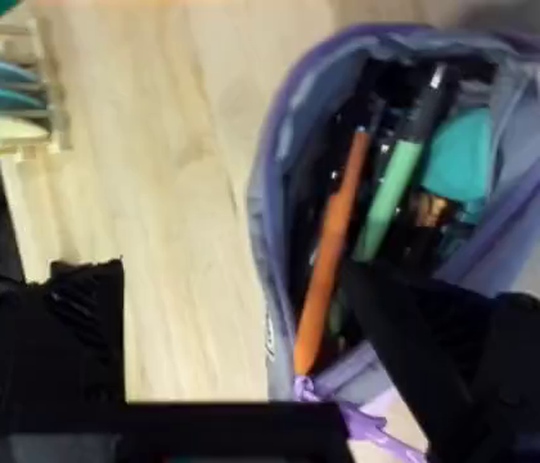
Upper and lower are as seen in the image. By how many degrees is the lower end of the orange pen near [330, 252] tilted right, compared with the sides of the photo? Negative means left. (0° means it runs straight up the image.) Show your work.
Ends: lower [298, 374]; upper [362, 126]
Result: -15

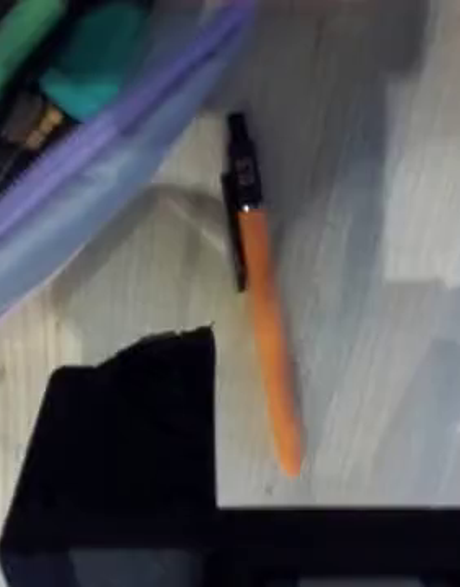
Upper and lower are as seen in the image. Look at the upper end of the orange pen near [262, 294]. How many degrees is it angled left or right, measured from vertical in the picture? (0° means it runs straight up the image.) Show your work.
Ends: upper [228, 114]; lower [296, 475]
Result: 11 deg left.

